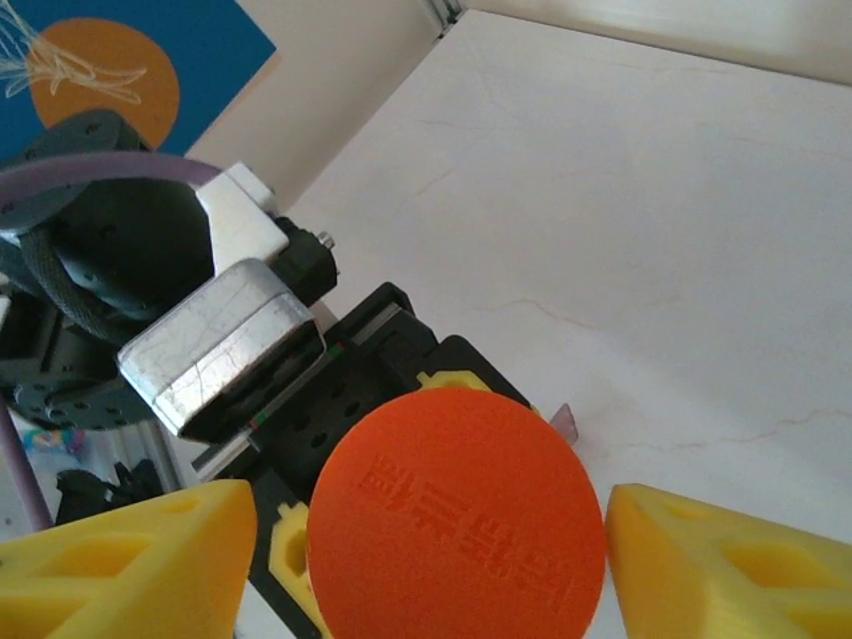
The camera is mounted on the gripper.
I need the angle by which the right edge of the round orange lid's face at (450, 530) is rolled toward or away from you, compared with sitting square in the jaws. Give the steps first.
Normal (right, down, forward): x=0.07, y=-0.40, z=-0.91
Line between the fingertips: x=1.00, y=0.01, z=0.00
Result: Away by 4 deg
